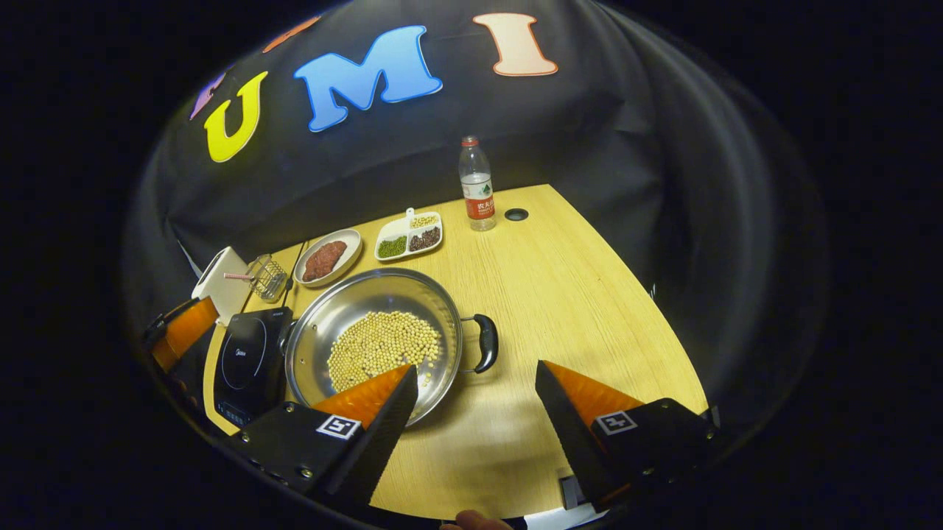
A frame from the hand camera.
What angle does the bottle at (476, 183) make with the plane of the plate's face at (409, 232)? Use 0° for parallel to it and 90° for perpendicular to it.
76°
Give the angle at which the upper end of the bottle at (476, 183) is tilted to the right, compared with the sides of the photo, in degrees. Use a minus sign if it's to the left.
-9
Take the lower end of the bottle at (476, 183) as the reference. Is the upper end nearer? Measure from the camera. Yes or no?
Yes
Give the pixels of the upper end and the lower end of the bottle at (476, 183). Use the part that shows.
(468, 136) and (483, 230)
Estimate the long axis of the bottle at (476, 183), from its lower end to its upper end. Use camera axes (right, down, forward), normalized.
(-0.14, -0.84, -0.53)
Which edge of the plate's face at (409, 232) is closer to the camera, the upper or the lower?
Lower
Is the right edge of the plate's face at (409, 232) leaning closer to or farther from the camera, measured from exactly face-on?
Closer
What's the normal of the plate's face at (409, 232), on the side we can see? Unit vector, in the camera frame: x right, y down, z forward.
(-0.18, -0.68, -0.71)
